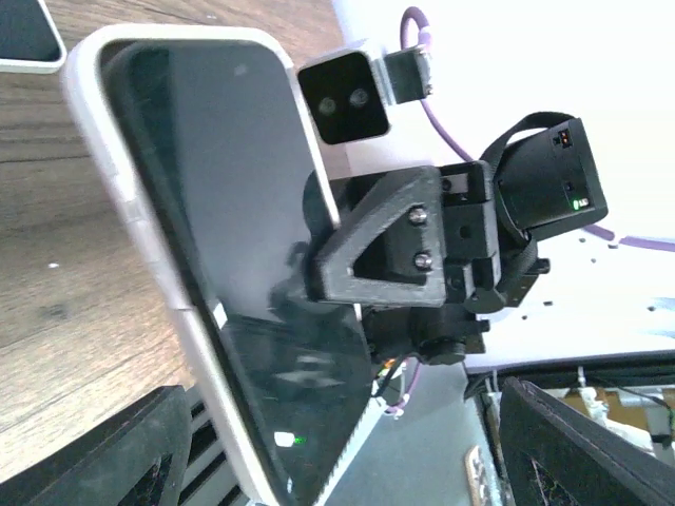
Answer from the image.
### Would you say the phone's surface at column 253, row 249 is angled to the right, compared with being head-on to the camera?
Yep.

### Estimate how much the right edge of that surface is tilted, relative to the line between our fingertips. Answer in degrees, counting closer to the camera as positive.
-58

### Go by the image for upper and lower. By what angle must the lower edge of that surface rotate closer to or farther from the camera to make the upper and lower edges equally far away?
Turn it farther from the camera by 7 degrees.

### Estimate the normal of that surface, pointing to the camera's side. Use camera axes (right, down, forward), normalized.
x=0.84, y=-0.08, z=-0.54

